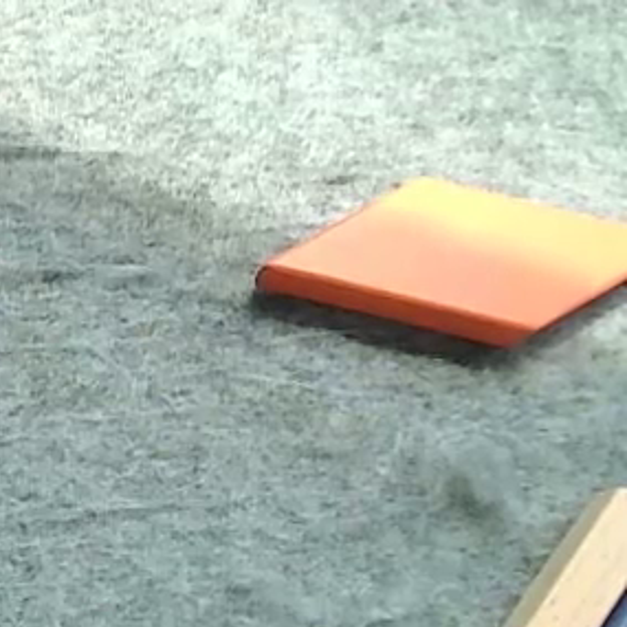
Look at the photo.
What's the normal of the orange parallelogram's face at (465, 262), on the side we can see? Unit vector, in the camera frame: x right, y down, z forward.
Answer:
(0.32, -0.40, -0.86)
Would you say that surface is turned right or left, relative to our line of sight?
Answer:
right
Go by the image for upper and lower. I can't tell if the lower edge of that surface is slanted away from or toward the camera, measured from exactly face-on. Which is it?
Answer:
toward
